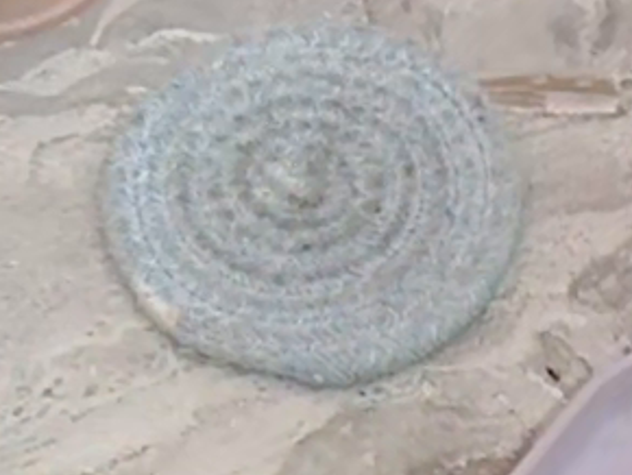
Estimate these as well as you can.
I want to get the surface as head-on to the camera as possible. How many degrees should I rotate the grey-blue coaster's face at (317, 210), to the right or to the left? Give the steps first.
Normal (right, down, forward): [-0.19, -0.66, -0.73]
Result: turn it 15 deg to the right
